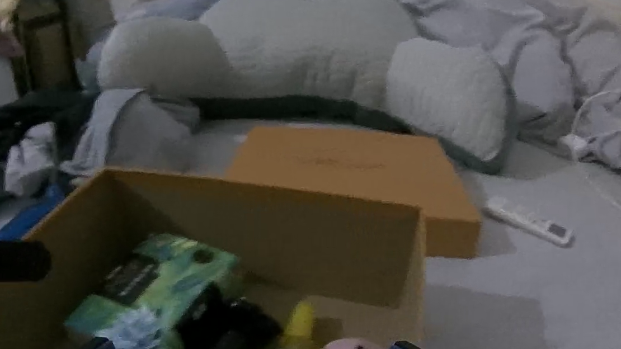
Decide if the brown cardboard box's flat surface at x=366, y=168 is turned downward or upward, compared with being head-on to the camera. Up.
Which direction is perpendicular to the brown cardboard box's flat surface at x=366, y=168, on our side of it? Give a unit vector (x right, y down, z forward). x=0.02, y=-0.90, z=-0.44
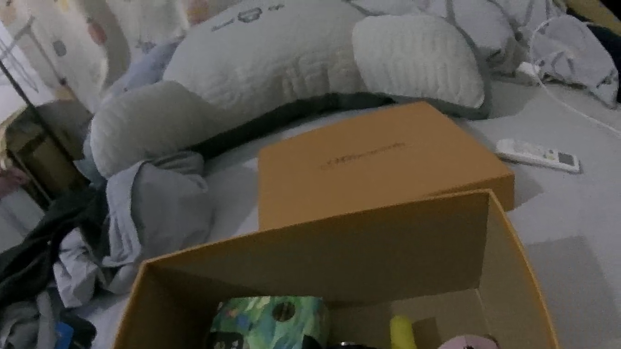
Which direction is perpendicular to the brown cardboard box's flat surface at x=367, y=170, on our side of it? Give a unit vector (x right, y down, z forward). x=-0.31, y=-0.82, z=-0.48
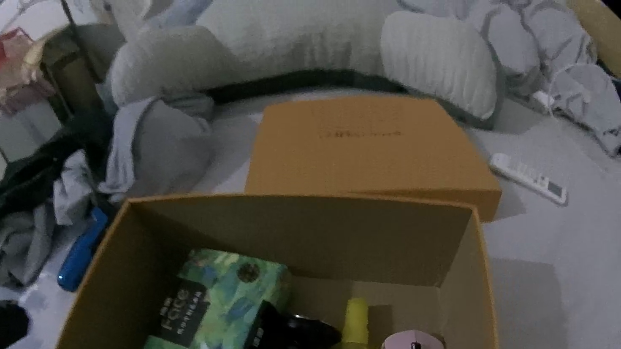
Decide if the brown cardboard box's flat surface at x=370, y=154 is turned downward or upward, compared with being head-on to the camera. Up.
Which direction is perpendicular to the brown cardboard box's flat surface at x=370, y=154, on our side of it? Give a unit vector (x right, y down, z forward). x=-0.12, y=-0.80, z=-0.59
